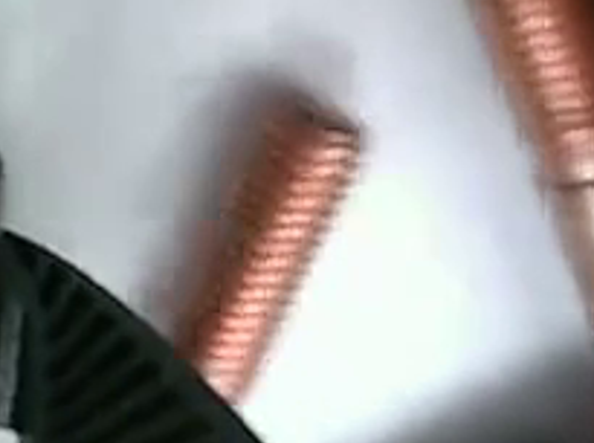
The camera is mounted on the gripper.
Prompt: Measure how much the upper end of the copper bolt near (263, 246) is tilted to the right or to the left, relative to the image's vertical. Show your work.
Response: Ends: upper (324, 105); lower (201, 387)
Result: 24° right

